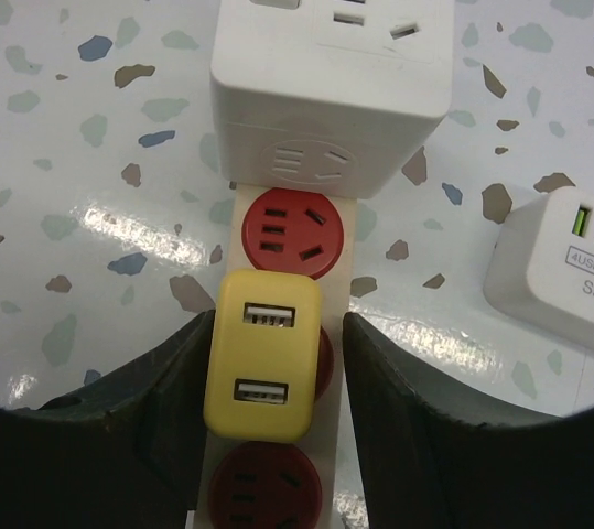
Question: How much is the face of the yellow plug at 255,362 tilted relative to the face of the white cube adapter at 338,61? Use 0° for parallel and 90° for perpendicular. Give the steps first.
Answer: Normal (right, down, forward): x=0.02, y=-0.13, z=-0.99
Other normal: x=0.10, y=-0.20, z=-0.98
Result: 6°

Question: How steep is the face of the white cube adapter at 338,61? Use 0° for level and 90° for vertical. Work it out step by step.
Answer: Normal (right, down, forward): x=0.10, y=-0.20, z=-0.98
Up: x=0.08, y=-0.19, z=-0.98
Result: 1°

